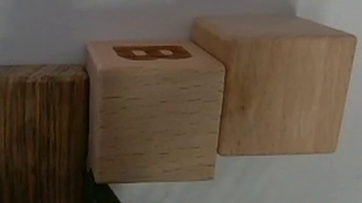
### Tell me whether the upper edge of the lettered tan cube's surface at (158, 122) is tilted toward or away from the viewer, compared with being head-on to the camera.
toward the viewer

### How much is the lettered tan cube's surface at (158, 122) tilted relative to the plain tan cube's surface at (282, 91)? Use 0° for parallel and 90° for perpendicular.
1°

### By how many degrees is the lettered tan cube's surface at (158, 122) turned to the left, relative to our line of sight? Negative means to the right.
-10

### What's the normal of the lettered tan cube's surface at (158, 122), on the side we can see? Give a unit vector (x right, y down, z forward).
(0.21, 0.28, -0.94)

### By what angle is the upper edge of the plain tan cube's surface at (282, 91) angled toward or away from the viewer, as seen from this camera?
toward the viewer by 16°

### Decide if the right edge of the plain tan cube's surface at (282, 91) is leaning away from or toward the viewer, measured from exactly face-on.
away from the viewer

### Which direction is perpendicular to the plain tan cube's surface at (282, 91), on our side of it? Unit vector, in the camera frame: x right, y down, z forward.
(0.20, 0.27, -0.94)

